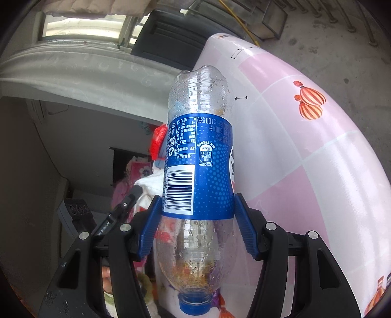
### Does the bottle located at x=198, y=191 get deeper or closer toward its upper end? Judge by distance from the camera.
deeper

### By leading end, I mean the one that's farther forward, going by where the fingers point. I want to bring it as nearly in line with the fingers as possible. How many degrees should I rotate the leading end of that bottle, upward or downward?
turn it 60 degrees down

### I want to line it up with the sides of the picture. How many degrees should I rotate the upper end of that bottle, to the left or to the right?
turn it 2 degrees left

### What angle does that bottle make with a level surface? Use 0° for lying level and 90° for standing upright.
3 degrees

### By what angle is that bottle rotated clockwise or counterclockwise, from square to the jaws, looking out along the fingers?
2 degrees CW

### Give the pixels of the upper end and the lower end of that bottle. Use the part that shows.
x=202, y=65 and x=194, y=315

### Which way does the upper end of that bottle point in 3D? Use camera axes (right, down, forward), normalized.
[0.03, -0.96, 0.28]

